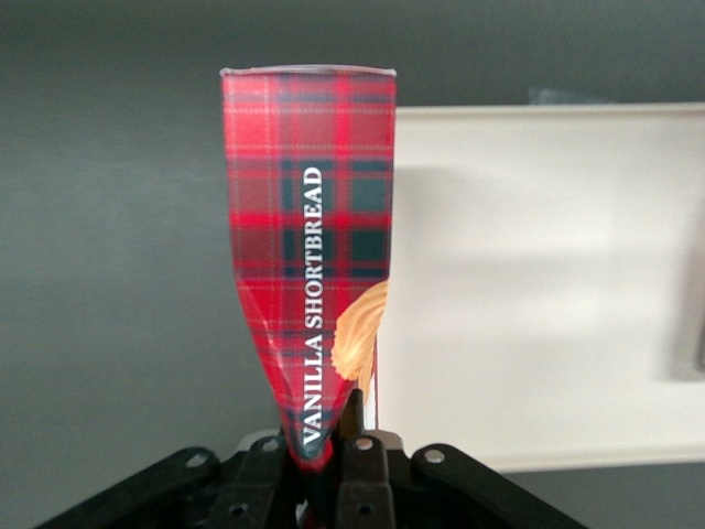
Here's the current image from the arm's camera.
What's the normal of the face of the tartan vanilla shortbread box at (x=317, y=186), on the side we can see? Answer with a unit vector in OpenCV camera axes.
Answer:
x=-0.01, y=0.17, z=-0.99
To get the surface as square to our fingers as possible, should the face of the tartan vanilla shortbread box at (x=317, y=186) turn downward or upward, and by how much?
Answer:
Turn it 1 degree upward.
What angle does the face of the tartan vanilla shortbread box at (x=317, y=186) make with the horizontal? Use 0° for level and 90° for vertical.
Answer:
5 degrees.
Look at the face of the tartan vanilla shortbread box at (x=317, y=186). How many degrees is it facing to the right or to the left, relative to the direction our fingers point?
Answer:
1 degree to the left.
